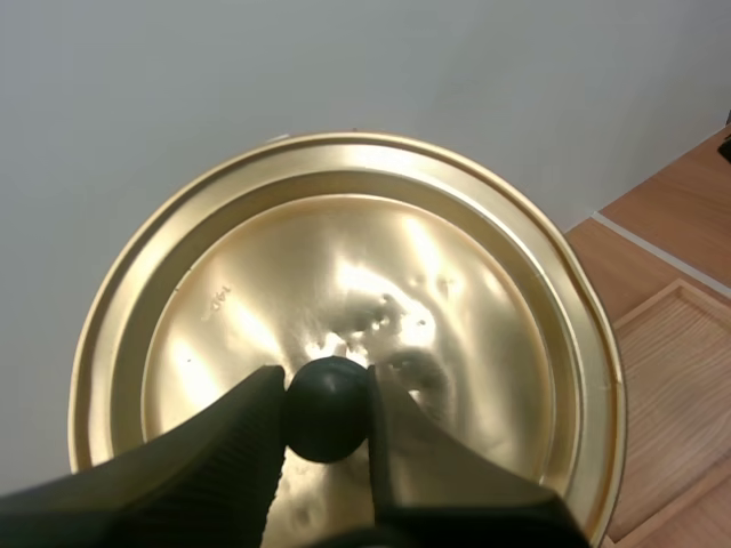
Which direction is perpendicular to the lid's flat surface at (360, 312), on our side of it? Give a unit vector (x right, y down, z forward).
[-0.09, -0.14, -0.99]

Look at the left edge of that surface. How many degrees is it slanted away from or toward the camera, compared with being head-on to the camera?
6 degrees away

